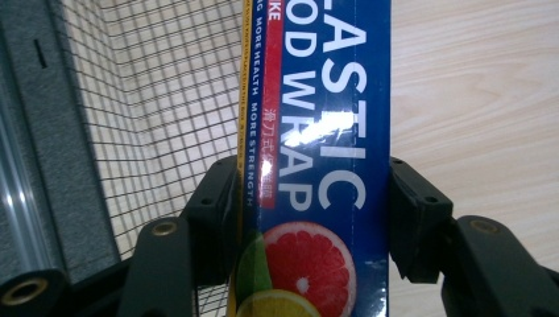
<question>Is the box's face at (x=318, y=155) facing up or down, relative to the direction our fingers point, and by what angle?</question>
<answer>up by 25°</answer>
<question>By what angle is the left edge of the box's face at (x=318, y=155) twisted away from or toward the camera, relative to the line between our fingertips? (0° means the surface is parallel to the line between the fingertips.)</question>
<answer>toward by 4°</answer>
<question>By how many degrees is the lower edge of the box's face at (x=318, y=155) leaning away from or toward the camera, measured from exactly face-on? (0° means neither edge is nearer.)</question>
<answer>toward by 8°</answer>
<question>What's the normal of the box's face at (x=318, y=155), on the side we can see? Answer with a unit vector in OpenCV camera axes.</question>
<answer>[0.07, -0.12, -0.99]</answer>
